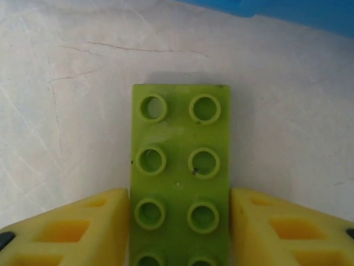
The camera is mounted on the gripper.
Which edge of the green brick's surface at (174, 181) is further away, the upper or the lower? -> lower
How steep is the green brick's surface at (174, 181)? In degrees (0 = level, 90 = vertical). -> 1 degree
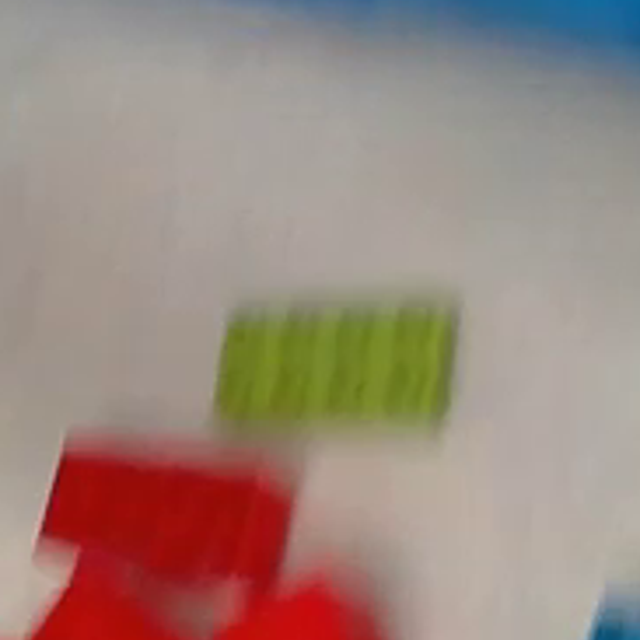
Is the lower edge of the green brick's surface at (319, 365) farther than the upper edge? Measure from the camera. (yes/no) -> no
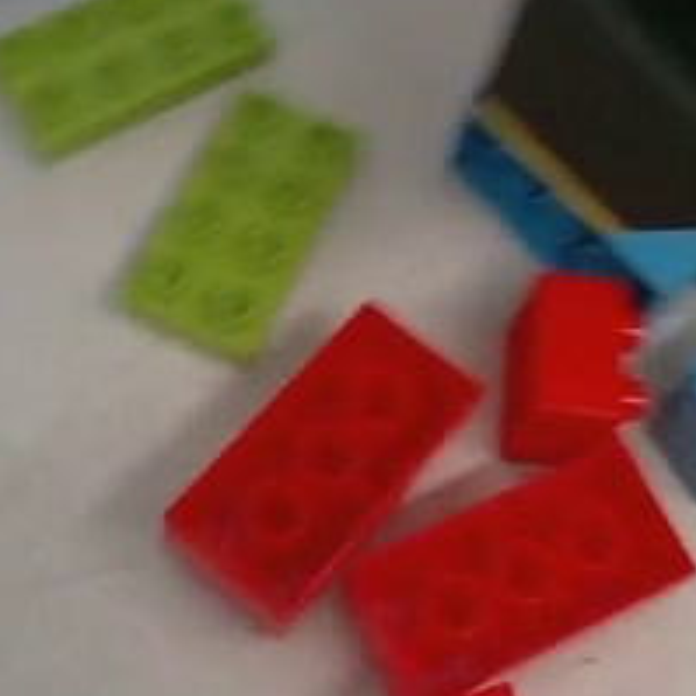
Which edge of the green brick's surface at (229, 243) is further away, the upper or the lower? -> upper
